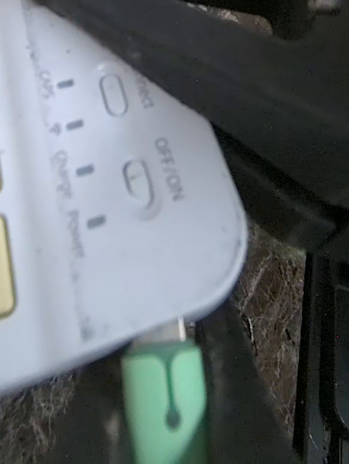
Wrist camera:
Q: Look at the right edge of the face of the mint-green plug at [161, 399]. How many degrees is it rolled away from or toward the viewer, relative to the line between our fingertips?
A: 2 deg away
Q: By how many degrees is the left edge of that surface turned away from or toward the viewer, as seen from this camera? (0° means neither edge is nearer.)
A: 2 deg toward
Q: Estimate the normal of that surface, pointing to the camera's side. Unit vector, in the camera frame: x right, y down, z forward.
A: x=0.05, y=-0.18, z=-0.98
